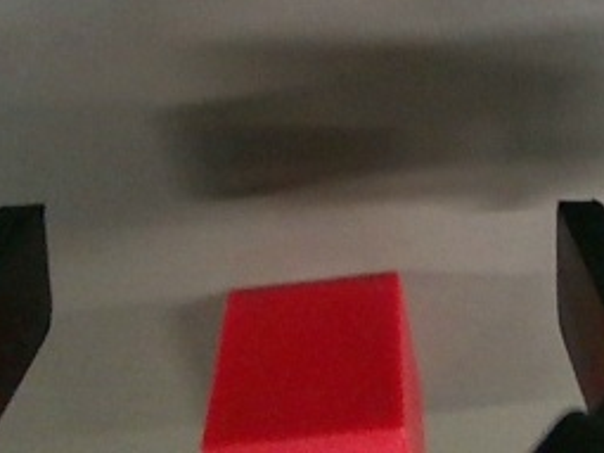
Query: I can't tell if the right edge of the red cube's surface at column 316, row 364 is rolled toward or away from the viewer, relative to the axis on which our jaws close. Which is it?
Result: toward the viewer
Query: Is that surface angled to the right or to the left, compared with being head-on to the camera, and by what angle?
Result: 13 degrees to the left
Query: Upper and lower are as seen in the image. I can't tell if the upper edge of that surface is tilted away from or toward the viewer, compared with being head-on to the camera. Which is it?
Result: away from the viewer
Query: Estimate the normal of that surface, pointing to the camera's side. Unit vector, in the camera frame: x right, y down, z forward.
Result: [-0.19, -0.67, -0.72]
